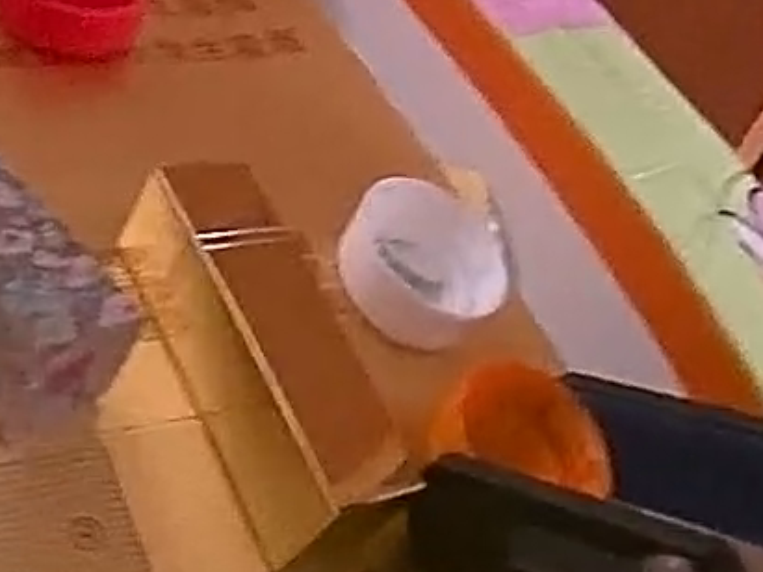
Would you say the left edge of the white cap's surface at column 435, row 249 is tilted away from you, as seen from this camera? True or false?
false
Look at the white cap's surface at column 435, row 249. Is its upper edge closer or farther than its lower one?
farther
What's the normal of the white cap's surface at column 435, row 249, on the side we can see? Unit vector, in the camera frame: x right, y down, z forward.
[0.50, -0.49, -0.72]
